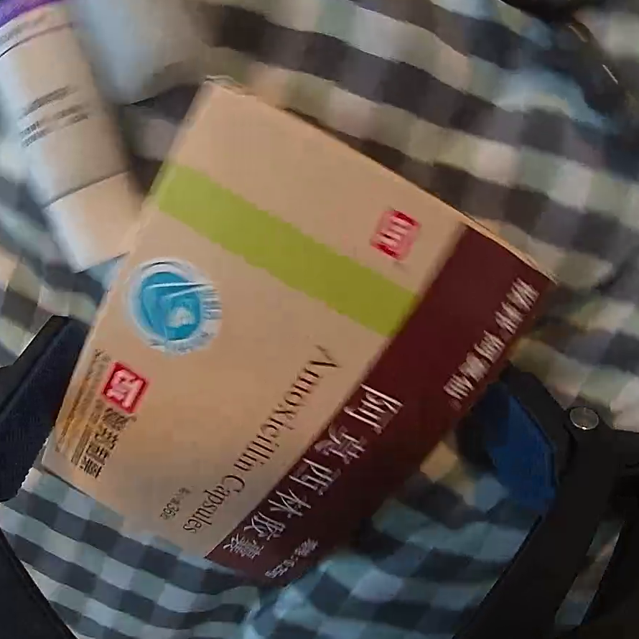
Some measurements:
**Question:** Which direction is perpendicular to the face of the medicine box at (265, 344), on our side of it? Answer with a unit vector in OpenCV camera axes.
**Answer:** (-0.01, 0.35, -0.94)

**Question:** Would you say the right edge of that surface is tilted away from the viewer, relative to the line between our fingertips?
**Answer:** no

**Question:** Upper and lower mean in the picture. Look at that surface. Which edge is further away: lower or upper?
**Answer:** the lower edge

